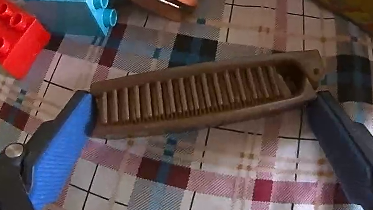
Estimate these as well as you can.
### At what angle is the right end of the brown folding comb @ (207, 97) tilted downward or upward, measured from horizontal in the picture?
Upward by 10 deg

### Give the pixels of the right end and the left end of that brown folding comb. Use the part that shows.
(324, 71) and (88, 111)

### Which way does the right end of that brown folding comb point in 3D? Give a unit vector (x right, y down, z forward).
(0.99, -0.16, -0.02)

